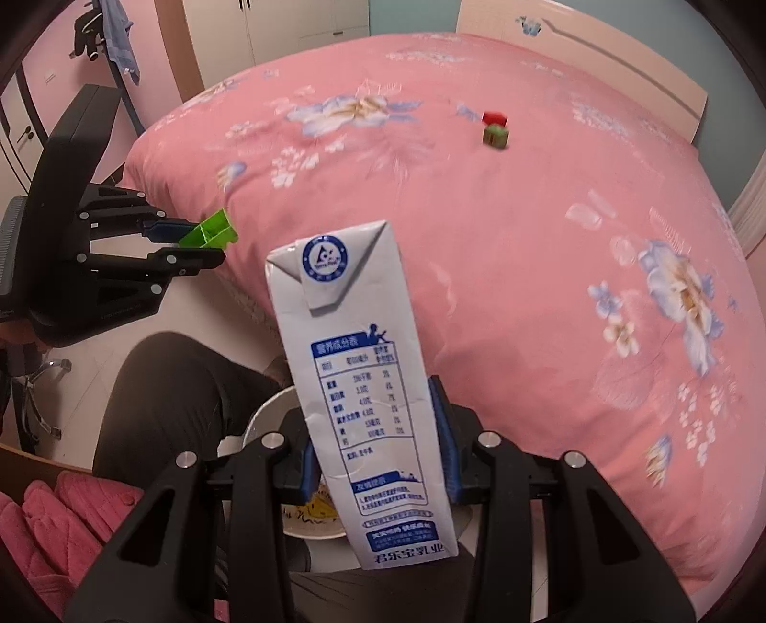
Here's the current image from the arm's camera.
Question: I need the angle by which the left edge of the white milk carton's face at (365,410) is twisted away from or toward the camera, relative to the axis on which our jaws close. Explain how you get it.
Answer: Normal (right, down, forward): [0.09, -0.04, -1.00]
Line between the fingertips: [1.00, 0.00, 0.02]
Result: 4 degrees toward the camera

